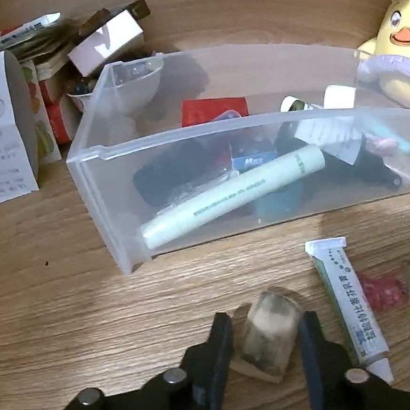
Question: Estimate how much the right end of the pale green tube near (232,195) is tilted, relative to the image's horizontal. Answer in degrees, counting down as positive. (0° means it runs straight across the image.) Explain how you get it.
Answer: Ends: right (323,153); left (143,240)
Result: -26

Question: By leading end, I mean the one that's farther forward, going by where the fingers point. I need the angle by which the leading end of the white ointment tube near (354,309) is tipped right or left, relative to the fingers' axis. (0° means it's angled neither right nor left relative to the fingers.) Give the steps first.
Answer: Ends: upper (319,235); lower (386,385)
Axis, lower to upper (right, down, forward): [-0.09, -0.63, 0.77]
Fingers: [0.20, -0.12, 0.97]
Result: 16° left.

